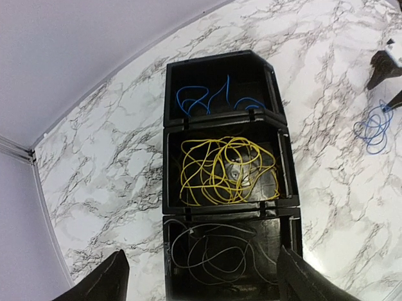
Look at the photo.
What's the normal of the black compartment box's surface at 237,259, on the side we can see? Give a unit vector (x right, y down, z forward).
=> x=-0.21, y=-0.33, z=-0.92
